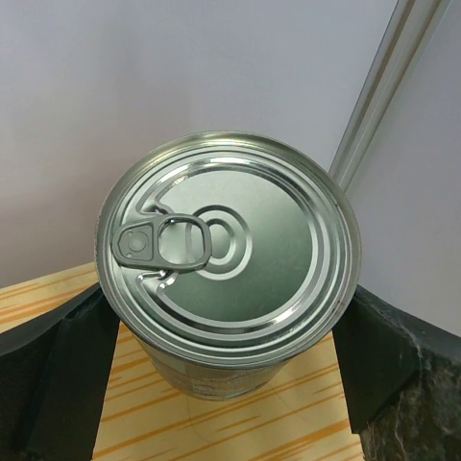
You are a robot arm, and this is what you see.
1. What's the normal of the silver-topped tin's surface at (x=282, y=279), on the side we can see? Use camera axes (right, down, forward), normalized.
[0.05, -0.34, -0.94]
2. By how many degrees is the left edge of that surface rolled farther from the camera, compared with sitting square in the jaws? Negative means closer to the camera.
-3
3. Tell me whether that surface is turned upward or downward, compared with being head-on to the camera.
up
